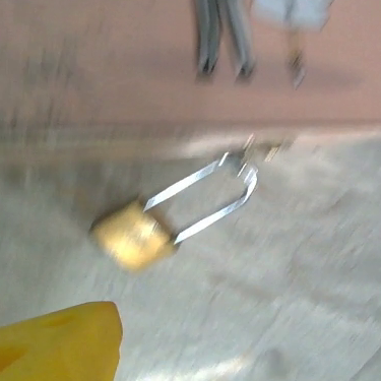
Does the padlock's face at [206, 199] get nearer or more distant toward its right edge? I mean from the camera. more distant
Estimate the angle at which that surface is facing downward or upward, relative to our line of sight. 3° upward
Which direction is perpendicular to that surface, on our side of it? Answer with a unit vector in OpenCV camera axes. x=0.43, y=-0.07, z=-0.90
